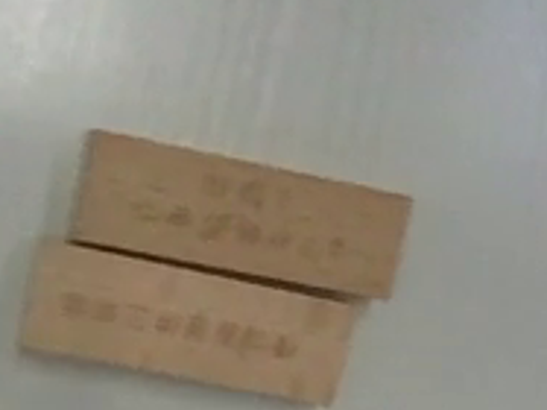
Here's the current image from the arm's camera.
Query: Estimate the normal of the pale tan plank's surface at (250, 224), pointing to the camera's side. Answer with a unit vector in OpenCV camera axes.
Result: [0.21, 0.01, -0.98]
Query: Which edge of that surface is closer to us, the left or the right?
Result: Left
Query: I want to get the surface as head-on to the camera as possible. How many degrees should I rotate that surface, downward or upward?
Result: Turn it 1° up
